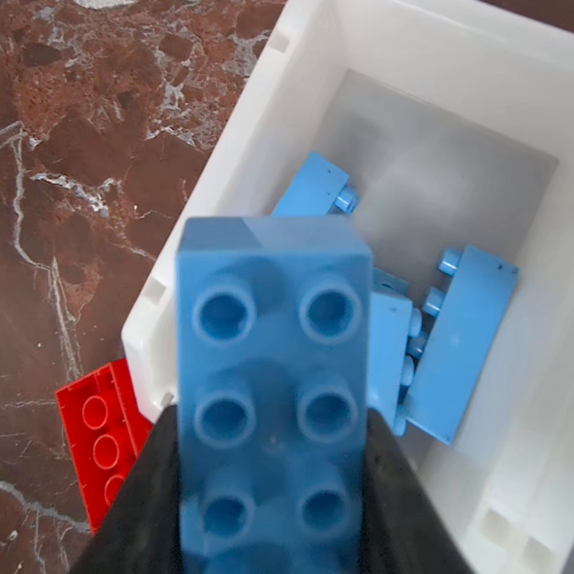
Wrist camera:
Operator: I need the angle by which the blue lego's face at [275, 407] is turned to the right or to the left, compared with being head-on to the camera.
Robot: 4° right
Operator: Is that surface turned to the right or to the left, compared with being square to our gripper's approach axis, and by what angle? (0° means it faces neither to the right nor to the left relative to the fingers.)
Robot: 2° right
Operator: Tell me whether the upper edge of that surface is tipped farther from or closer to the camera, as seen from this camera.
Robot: Closer
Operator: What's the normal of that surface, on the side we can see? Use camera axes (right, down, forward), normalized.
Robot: x=0.08, y=0.31, z=-0.95
